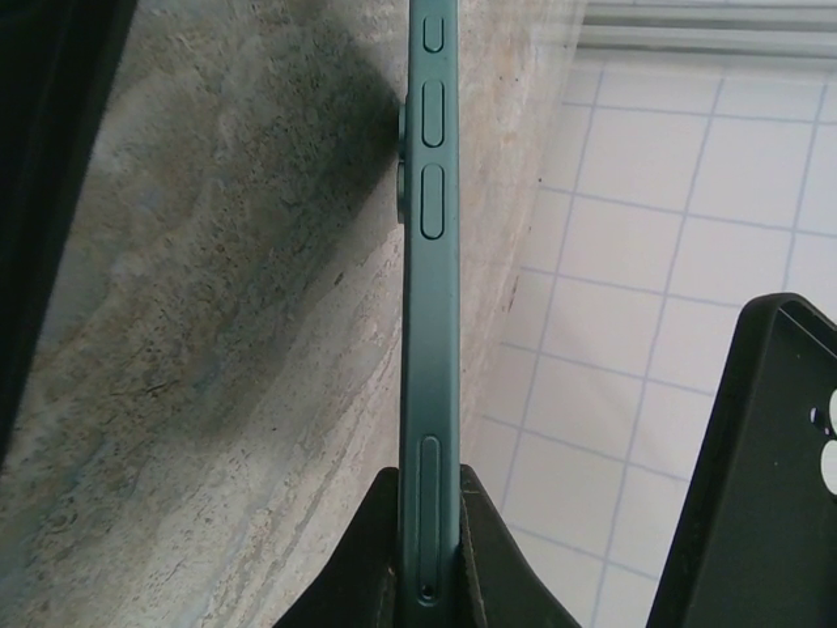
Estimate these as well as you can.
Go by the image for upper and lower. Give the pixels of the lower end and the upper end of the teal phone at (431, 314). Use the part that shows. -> (428, 626) and (433, 0)
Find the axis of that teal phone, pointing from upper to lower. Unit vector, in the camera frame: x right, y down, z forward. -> [-0.01, 0.97, -0.23]
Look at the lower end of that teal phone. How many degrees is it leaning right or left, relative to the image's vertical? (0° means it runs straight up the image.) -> 0°
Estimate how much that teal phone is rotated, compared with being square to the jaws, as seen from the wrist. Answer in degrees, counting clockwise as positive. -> 2
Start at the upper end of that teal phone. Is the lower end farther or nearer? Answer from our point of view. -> Nearer
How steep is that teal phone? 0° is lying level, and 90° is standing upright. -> 16°
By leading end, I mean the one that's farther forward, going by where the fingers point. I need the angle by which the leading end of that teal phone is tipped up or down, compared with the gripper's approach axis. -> 49° up
